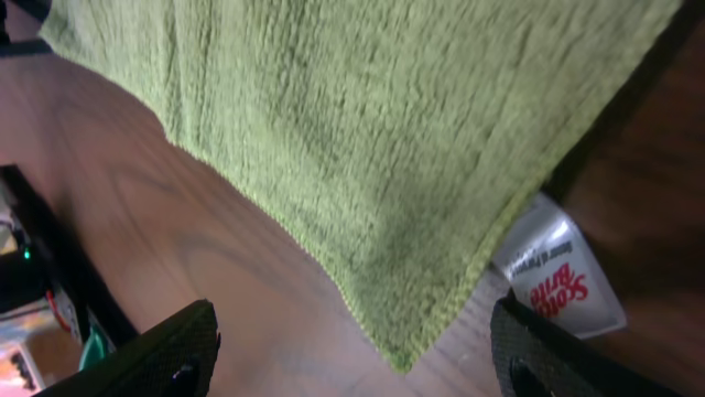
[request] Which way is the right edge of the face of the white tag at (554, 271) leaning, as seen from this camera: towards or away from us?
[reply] towards
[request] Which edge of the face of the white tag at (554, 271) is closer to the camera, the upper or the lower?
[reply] upper
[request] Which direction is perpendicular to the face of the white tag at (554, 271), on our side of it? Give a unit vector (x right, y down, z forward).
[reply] [-0.61, 0.27, -0.75]
